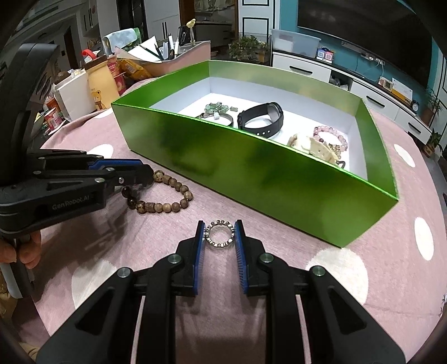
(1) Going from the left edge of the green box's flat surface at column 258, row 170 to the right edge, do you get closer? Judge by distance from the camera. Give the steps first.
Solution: Normal (right, down, forward): x=-0.51, y=0.68, z=-0.53
Result: yep
